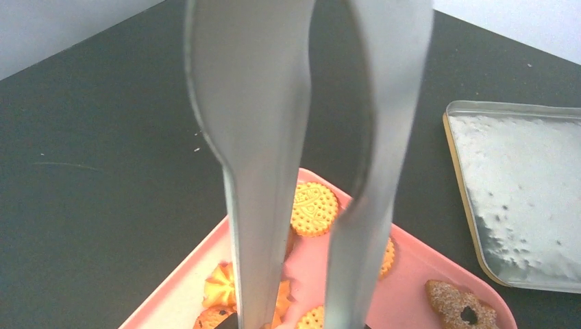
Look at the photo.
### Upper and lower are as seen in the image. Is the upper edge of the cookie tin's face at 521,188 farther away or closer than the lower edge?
farther away

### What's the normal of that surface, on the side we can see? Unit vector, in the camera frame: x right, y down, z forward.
x=0.01, y=-0.55, z=-0.83

